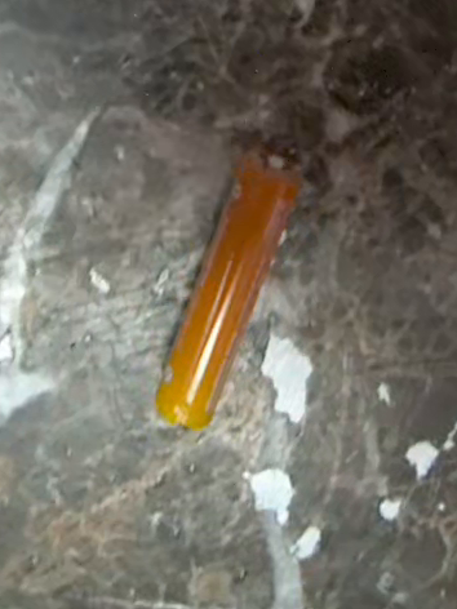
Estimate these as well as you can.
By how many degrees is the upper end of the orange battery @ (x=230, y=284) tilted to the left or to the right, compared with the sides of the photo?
To the right by 22°.
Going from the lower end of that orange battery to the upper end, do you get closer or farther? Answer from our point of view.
Closer.
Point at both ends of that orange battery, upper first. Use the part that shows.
(x=281, y=156) and (x=174, y=424)
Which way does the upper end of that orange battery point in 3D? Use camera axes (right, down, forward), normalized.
x=0.37, y=-0.84, z=-0.41
